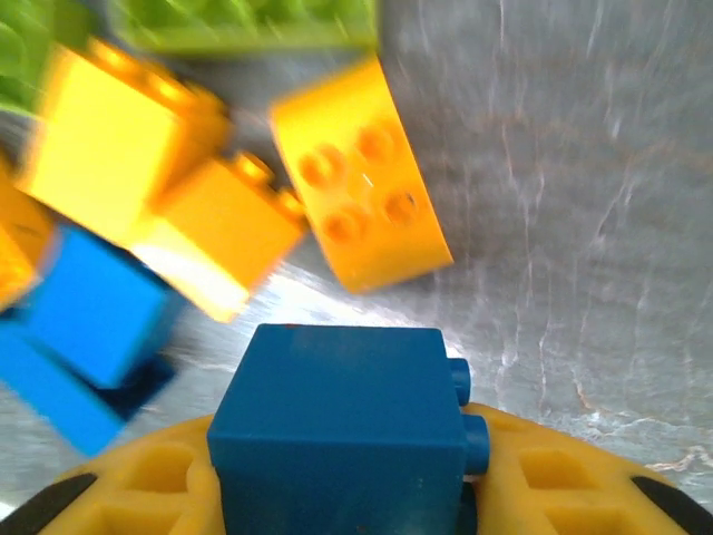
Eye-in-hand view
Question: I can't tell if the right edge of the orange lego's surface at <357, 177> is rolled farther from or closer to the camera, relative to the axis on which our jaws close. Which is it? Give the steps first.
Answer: Normal (right, down, forward): [-0.16, 0.24, -0.96]
Line between the fingertips: [1.00, 0.00, -0.01]
Result: Closer to the camera

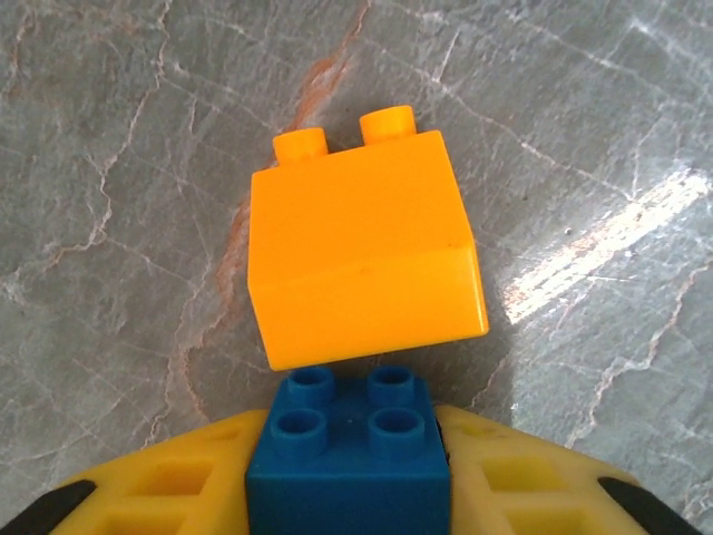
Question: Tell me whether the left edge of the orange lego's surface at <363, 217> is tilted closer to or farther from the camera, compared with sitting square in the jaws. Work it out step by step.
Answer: Normal (right, down, forward): [-0.19, -0.50, -0.84]
Line between the fingertips: [1.00, -0.02, -0.01]
Result: Farther from the camera

